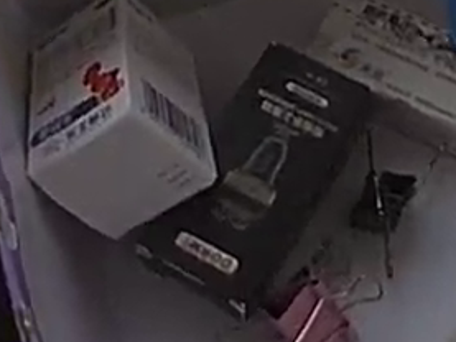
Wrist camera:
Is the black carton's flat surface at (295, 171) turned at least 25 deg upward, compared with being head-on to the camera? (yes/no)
no
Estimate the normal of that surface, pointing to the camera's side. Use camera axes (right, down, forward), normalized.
[-0.03, -0.26, -0.97]
